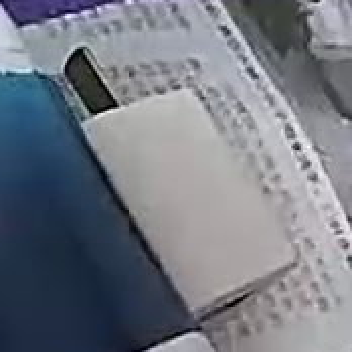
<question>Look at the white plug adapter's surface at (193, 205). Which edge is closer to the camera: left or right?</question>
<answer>The left edge.</answer>
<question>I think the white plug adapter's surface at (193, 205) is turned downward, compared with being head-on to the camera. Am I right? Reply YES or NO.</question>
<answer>NO</answer>
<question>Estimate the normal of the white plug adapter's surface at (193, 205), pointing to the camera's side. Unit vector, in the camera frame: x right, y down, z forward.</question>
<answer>(0.59, -0.52, -0.62)</answer>
